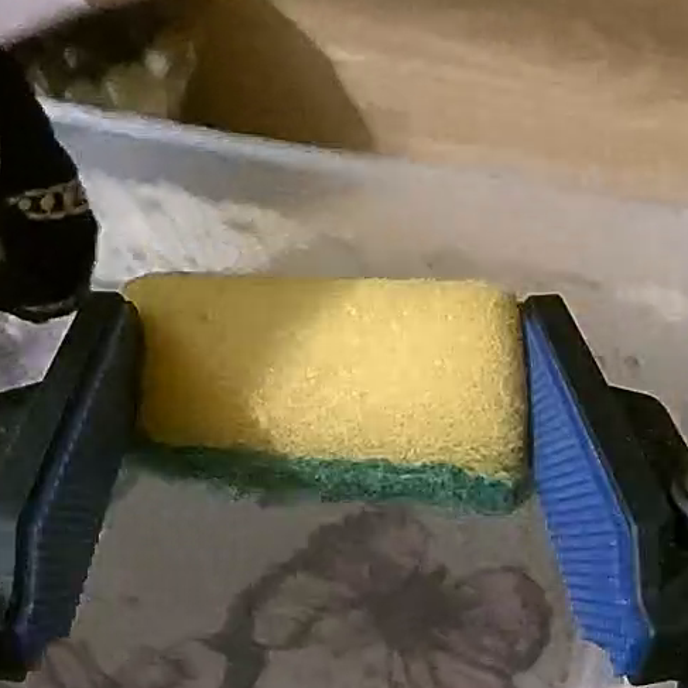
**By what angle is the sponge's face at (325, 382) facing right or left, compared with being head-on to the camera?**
left by 5 degrees

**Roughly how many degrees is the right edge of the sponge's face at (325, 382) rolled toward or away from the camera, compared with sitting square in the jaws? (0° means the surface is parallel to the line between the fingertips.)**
toward by 5 degrees

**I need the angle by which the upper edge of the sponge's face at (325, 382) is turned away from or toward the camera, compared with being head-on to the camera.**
away by 19 degrees

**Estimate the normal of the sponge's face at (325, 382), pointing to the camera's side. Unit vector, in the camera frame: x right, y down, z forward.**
[-0.07, -0.36, -0.93]

